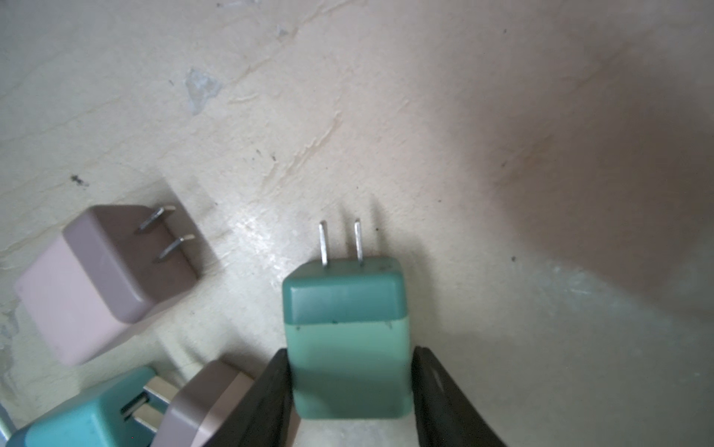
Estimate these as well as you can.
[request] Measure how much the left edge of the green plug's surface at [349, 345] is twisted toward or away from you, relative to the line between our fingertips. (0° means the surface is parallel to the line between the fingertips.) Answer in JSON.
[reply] {"direction": "away", "degrees": 4}
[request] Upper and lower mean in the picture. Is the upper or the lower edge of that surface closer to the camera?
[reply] Upper
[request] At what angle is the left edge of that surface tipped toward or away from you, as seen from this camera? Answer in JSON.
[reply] {"direction": "away", "degrees": 6}
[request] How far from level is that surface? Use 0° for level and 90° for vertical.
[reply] 3 degrees
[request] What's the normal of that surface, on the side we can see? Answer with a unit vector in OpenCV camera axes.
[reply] (-0.06, 0.09, -0.99)
